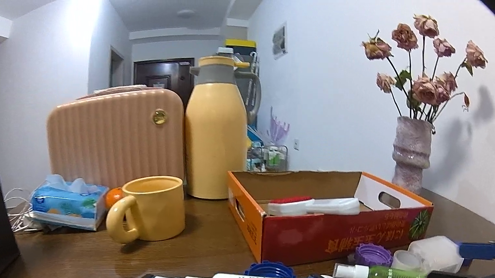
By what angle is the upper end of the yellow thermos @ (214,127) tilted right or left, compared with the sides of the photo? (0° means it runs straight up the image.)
1° right

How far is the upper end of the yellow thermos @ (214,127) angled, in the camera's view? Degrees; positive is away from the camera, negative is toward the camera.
6

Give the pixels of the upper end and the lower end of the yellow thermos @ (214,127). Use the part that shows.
(216,55) and (213,200)

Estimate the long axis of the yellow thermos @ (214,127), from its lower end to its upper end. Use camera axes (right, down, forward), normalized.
x=0.03, y=-1.00, z=0.04

